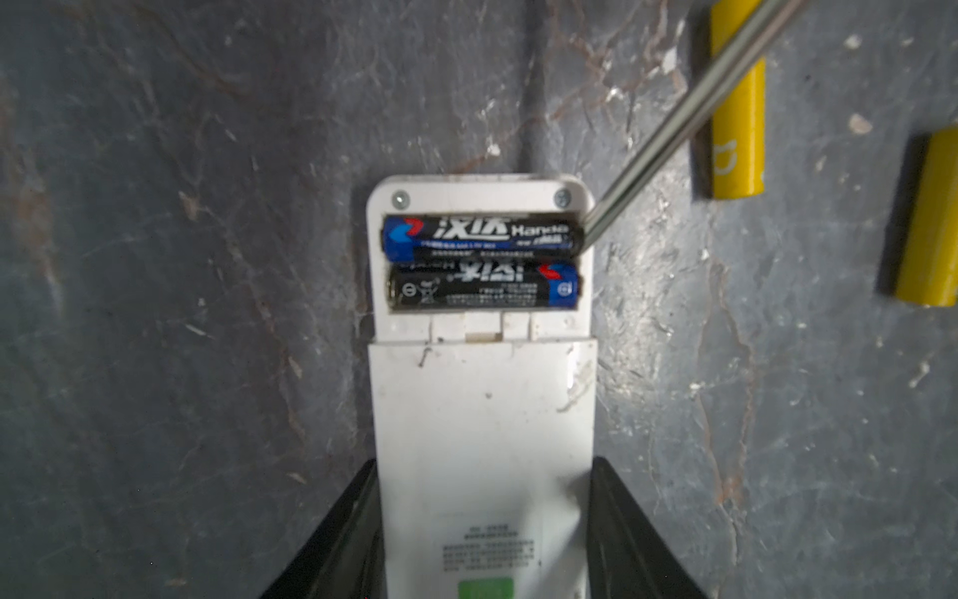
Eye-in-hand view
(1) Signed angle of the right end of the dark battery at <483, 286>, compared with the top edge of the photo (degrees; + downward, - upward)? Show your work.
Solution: Ends: right <579, 285>; left <387, 286>
Result: 0
